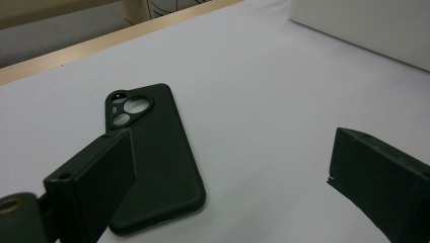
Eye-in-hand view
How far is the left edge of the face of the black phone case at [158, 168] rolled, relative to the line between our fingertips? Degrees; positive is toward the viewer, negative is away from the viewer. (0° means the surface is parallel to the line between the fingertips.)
-1
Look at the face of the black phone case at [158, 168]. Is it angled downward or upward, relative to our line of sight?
upward
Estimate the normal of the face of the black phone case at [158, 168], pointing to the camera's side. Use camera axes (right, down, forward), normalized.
x=-0.02, y=-0.68, z=-0.73
